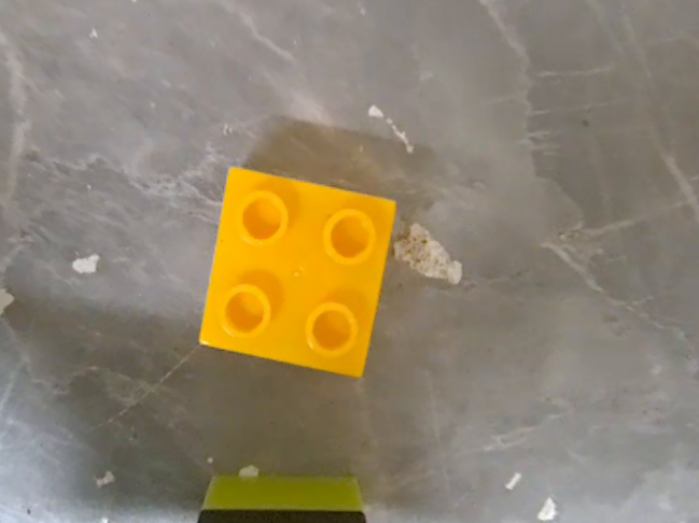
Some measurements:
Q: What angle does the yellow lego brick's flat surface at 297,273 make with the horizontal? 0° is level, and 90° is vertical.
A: 5°
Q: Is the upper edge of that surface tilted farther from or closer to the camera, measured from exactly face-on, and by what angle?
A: Farther by 1°
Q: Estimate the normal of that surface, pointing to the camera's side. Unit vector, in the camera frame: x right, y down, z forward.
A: x=0.09, y=-0.04, z=-1.00
